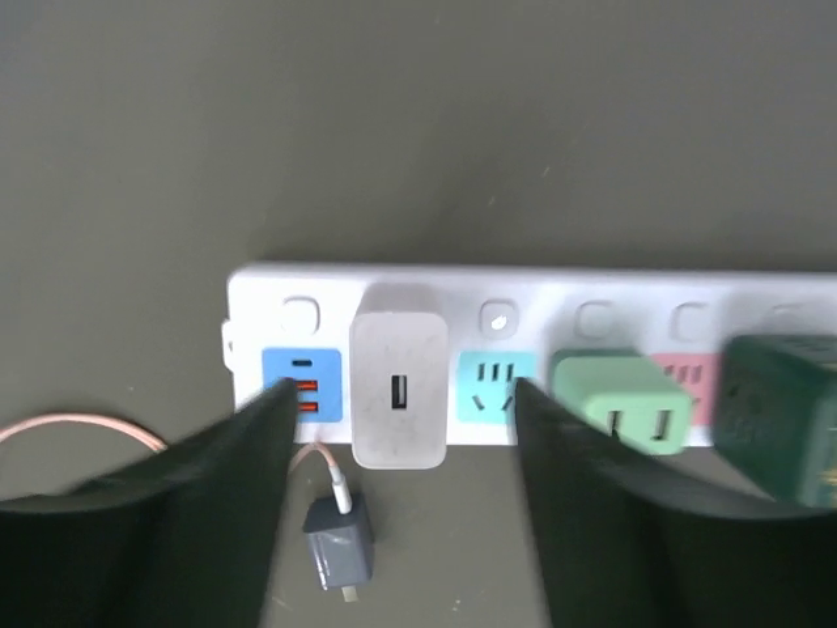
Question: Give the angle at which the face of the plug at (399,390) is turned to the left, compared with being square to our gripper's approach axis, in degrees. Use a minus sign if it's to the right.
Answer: -1

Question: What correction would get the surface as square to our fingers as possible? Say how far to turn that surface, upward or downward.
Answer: turn it 35 degrees downward

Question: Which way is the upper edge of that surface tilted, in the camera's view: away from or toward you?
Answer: toward me

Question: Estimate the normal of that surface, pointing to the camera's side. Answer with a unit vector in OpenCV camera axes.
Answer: (0.02, 0.25, -0.97)

